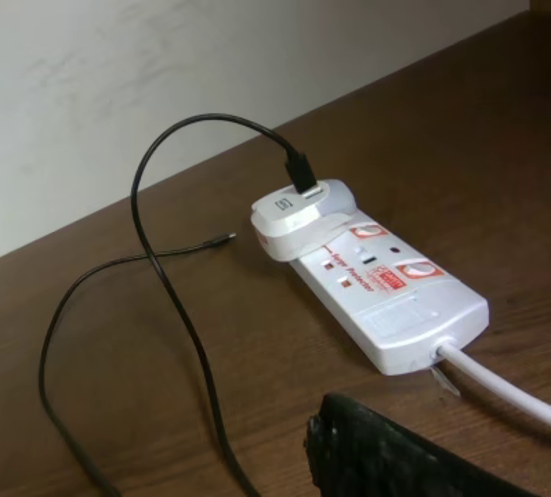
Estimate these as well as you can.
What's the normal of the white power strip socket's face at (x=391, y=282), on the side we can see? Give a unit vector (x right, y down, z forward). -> [-0.25, -0.76, -0.60]
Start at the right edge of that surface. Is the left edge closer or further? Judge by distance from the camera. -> Further
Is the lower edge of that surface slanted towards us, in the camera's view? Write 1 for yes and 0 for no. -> 1
